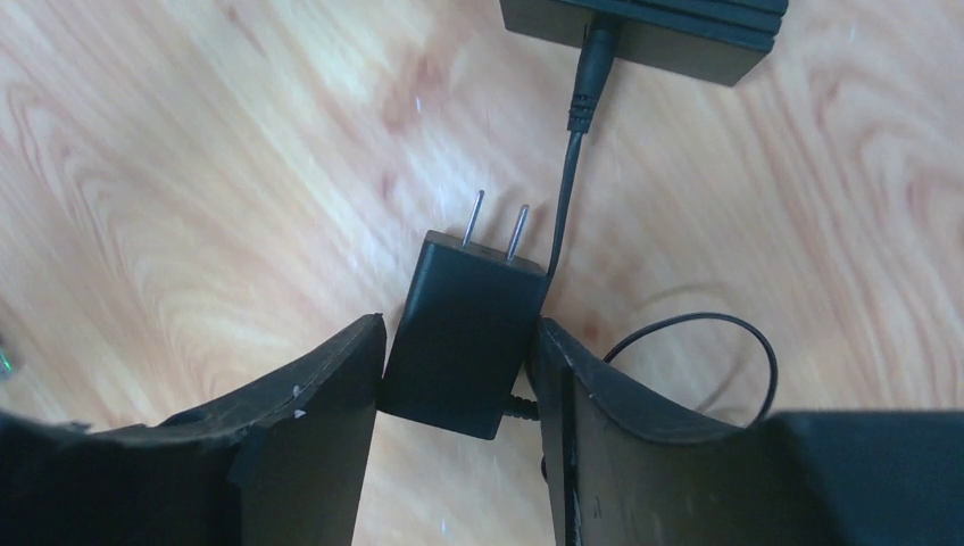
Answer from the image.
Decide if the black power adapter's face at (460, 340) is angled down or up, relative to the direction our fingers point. up
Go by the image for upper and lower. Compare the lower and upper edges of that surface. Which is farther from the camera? lower
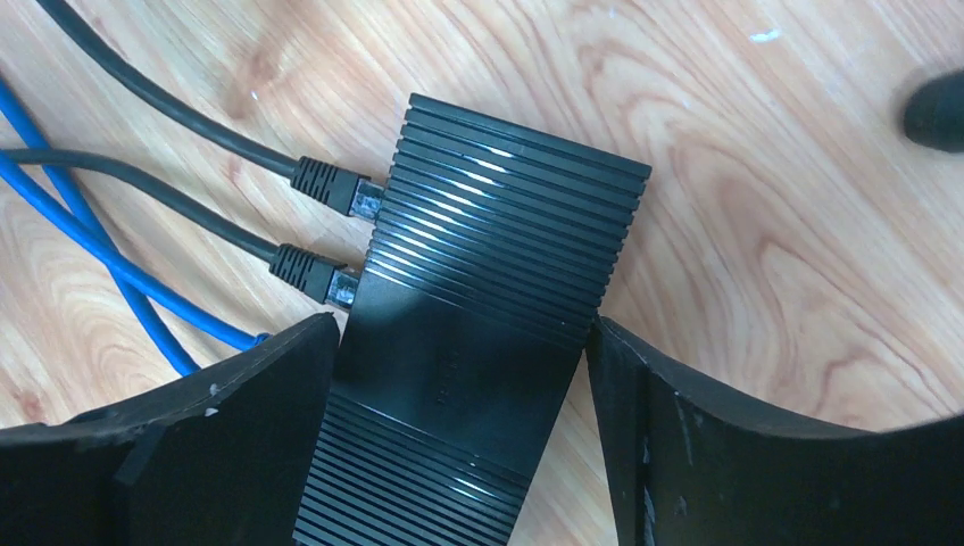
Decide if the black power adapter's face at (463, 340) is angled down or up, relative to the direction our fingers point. up
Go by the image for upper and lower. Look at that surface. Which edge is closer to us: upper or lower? upper
